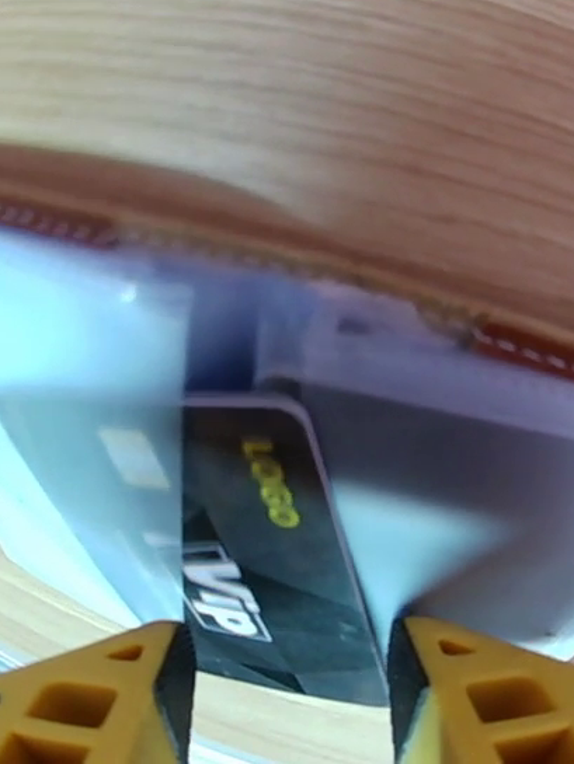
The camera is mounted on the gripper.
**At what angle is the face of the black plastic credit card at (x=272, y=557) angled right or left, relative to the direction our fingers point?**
Left by 16 degrees

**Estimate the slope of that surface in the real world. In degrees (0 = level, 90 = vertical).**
4 degrees

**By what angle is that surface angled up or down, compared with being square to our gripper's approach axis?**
Down by 6 degrees

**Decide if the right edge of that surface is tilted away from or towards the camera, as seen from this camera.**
Towards the camera

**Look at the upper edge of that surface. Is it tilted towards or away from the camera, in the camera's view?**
Towards the camera

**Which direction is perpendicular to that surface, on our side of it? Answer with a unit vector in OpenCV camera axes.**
(-0.27, 0.57, -0.78)

